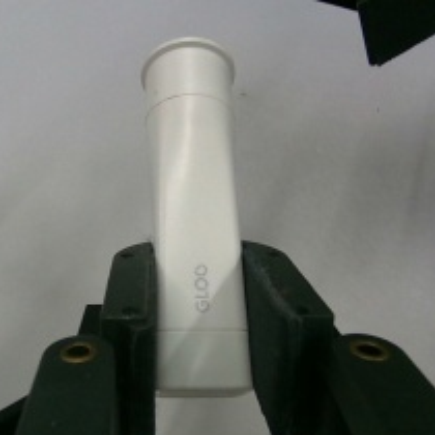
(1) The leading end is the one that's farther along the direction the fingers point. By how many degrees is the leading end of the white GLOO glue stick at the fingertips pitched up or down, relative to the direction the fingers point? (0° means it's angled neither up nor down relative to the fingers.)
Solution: 50 degrees up
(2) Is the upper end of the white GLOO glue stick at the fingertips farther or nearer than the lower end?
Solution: Farther
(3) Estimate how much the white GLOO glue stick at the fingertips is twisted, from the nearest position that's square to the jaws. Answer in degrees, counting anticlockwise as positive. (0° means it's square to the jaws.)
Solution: 2
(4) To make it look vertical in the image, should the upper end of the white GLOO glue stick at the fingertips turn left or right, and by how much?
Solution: Turn it 3 degrees right
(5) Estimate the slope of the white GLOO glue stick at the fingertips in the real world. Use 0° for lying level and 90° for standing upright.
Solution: 16 degrees
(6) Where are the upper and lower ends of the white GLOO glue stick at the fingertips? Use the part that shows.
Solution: <186, 38> and <205, 395>
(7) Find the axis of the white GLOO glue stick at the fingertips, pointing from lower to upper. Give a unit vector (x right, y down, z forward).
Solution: (-0.07, -0.90, 0.42)
